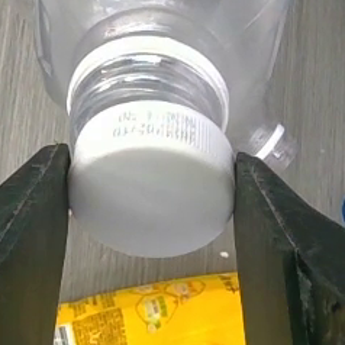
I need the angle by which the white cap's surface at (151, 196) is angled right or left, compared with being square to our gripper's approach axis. 0°
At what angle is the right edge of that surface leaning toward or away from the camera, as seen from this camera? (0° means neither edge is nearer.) 2° toward
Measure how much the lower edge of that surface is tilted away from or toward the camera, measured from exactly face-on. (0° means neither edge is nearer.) 40° away
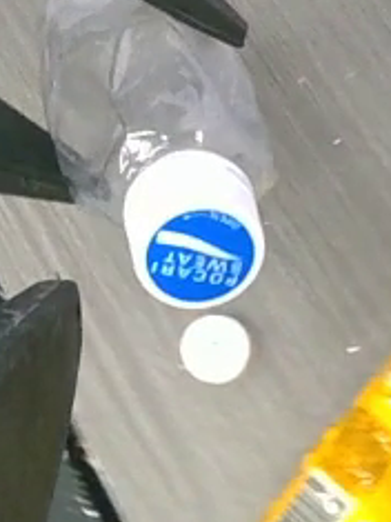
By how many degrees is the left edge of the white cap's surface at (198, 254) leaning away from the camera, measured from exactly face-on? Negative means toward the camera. -8
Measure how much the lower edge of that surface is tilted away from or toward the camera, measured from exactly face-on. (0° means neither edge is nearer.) 34° away
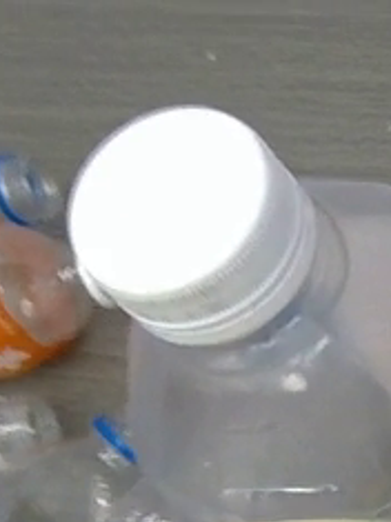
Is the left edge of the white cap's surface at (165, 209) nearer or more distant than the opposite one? more distant
